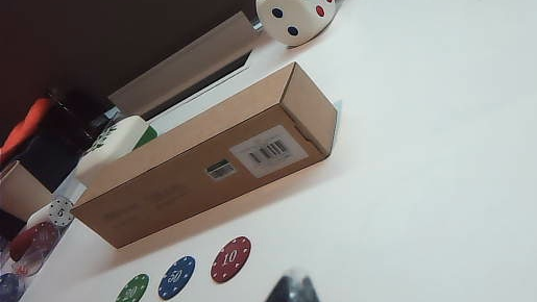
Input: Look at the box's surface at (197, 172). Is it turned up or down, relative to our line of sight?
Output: Down
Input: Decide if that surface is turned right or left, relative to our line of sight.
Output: Left
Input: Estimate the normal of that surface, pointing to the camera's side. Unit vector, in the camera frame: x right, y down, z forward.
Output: [-0.26, 0.65, -0.72]
